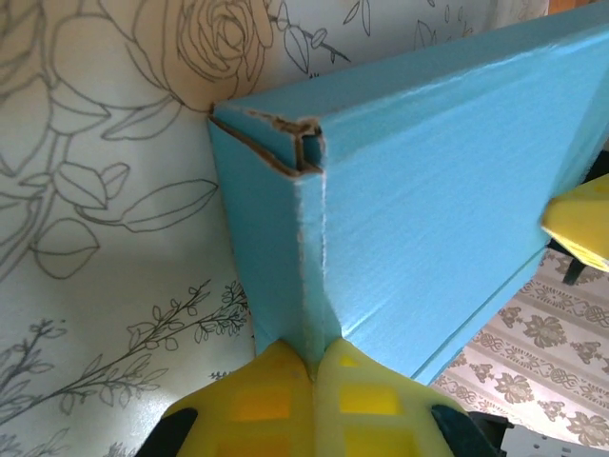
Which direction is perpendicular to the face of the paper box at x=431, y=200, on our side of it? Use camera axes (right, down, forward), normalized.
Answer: x=0.64, y=0.43, z=-0.63
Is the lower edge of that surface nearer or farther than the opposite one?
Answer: farther
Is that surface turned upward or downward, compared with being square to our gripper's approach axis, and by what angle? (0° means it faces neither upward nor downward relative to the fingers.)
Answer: downward by 10°
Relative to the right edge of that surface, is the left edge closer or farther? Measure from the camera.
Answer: closer
